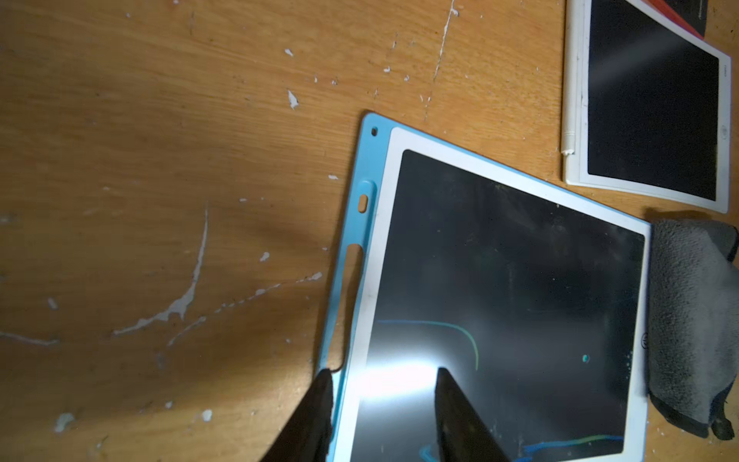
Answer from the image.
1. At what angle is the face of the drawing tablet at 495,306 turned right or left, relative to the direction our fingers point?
22 degrees right
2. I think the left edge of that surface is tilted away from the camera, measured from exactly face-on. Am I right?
nope
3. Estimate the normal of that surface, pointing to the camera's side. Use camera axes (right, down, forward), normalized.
x=0.31, y=0.00, z=-0.95
